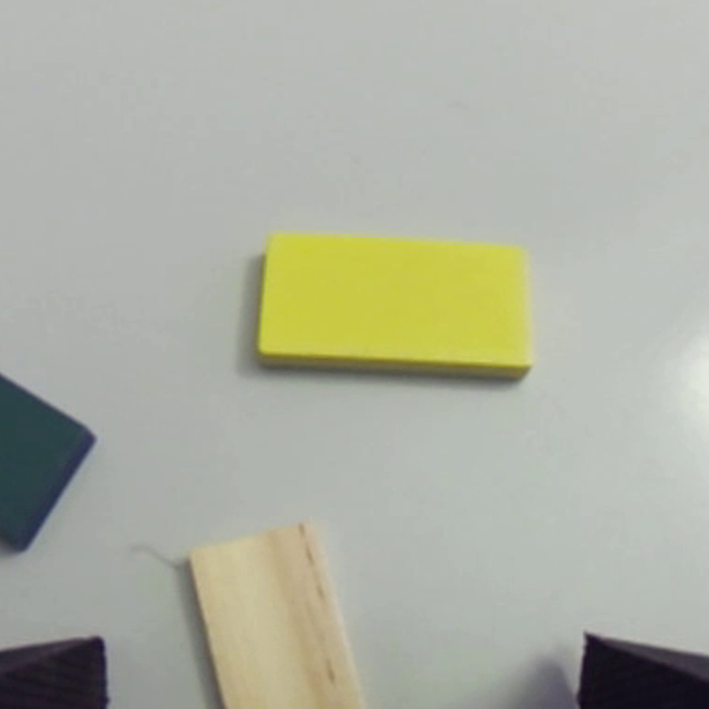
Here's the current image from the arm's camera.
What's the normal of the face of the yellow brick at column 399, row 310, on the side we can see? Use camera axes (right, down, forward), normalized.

(0.03, -0.35, -0.94)

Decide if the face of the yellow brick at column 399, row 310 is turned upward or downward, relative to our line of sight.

Up

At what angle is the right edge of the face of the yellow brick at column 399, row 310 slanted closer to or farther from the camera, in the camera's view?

Farther by 5 degrees

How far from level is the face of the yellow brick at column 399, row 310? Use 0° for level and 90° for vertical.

2 degrees

